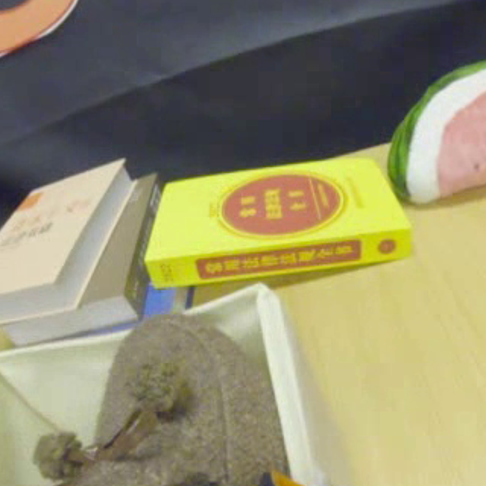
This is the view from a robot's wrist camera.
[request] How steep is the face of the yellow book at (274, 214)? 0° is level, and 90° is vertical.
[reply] 12 deg.
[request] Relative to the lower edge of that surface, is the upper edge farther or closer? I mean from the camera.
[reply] Farther.
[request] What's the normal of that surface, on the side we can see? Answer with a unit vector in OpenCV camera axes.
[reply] [-0.14, -0.76, -0.63]
